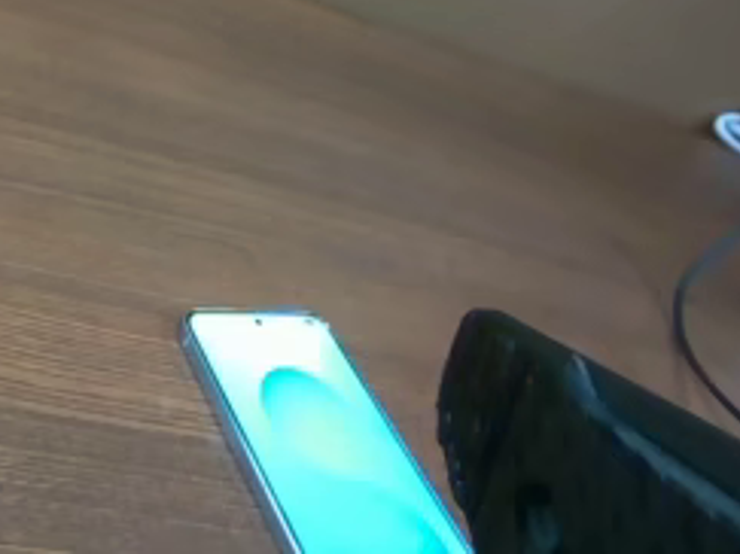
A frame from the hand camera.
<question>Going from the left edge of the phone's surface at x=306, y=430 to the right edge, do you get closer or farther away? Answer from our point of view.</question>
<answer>farther away</answer>
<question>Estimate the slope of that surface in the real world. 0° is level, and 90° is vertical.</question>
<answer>3°</answer>
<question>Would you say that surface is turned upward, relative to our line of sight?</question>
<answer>yes</answer>
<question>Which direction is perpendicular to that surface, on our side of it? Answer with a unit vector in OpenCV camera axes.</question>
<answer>x=0.52, y=-0.67, z=-0.54</answer>
